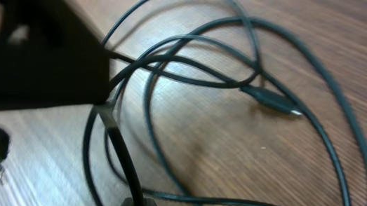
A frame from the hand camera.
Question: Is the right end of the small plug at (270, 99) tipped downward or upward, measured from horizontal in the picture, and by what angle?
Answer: 25° down

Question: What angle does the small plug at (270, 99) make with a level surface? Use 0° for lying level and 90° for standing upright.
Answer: 2°

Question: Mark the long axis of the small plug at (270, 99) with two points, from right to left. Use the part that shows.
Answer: (301, 113) and (241, 86)

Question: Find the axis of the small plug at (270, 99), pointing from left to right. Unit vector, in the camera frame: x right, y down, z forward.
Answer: x=0.83, y=0.47, z=-0.30

